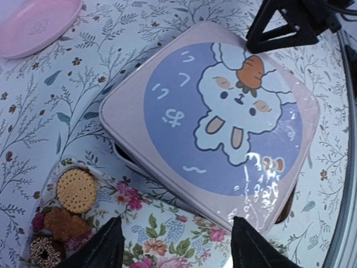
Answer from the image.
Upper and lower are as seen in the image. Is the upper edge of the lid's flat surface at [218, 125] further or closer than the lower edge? Further
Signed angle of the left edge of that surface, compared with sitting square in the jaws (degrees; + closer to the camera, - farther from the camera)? 7
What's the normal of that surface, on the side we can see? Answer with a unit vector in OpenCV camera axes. x=0.12, y=-0.34, z=-0.93
